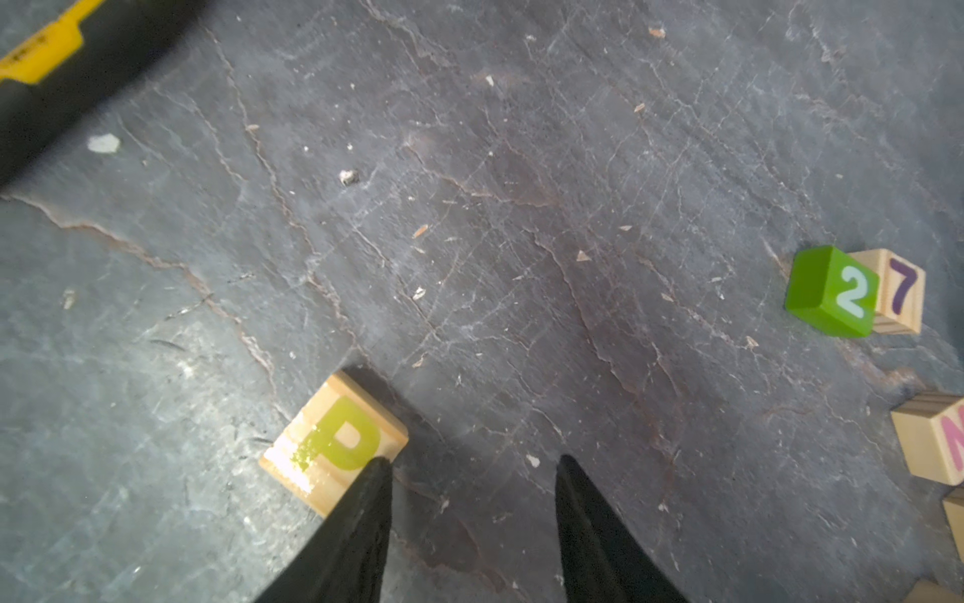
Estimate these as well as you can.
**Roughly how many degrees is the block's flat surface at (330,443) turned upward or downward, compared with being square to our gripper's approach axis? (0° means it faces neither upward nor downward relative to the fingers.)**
34 degrees up

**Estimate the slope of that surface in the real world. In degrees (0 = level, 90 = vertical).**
1 degree

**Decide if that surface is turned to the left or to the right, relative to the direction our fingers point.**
right

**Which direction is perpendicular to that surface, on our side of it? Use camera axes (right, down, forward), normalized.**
[0.25, -0.11, -0.96]

